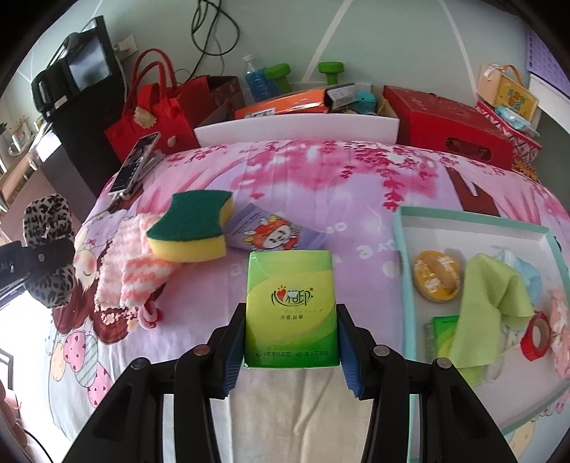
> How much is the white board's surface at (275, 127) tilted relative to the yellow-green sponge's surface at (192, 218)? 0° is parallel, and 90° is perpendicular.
85 deg
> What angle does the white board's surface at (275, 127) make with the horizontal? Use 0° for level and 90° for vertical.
77 deg
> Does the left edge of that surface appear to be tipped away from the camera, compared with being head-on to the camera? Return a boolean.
true
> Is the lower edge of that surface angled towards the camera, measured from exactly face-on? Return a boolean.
false
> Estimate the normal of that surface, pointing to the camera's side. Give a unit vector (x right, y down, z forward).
[-0.21, 0.61, -0.76]
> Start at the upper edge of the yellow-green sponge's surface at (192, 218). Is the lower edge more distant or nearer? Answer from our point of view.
nearer
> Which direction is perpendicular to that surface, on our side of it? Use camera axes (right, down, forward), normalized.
[0.08, -0.82, -0.56]
